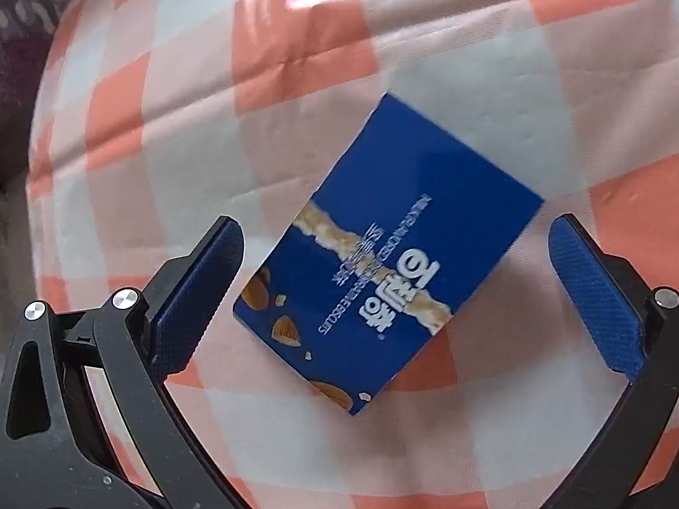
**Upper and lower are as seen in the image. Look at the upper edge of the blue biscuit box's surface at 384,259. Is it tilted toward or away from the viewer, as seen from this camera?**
Toward the viewer.

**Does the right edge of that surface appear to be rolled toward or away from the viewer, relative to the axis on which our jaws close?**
Toward the viewer.

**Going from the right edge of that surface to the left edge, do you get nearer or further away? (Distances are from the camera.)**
Further away.

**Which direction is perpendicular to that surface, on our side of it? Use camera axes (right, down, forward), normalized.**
(-0.38, 0.15, -0.91)

